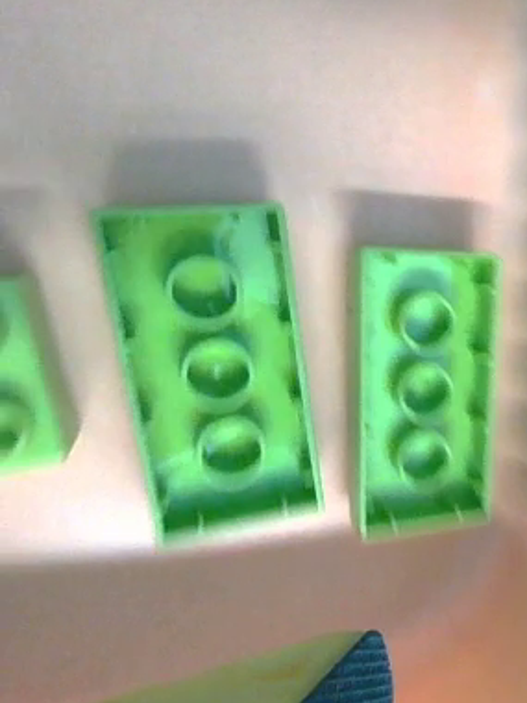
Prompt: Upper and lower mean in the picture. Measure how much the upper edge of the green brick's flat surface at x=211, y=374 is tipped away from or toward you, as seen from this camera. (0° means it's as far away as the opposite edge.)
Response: Toward me by 12°

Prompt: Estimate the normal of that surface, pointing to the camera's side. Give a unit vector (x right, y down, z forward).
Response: (0.11, 0.17, -0.98)

